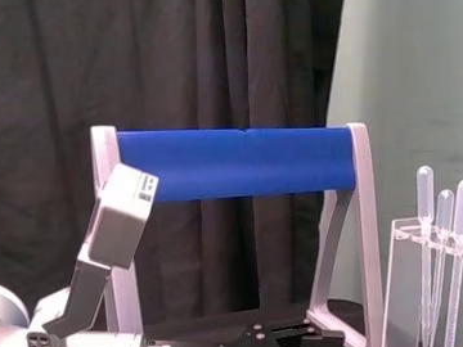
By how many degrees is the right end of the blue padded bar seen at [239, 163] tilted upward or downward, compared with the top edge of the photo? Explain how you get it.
Ends: right [355, 162]; left [120, 165]
Result: 1 degree upward.
